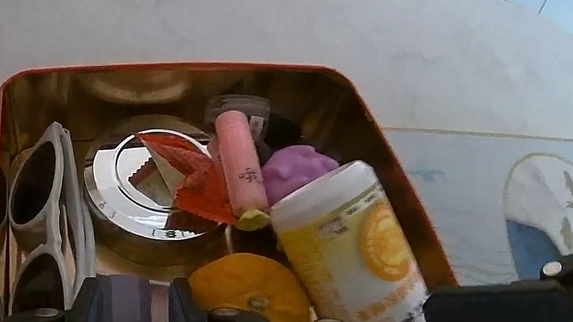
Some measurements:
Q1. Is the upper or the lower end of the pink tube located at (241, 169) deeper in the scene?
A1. Upper.

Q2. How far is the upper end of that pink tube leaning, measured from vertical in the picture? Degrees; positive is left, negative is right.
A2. 11

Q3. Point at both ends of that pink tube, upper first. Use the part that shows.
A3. (228, 110) and (252, 228)

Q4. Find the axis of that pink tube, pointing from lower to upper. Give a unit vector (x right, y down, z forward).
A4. (-0.22, -0.83, 0.51)

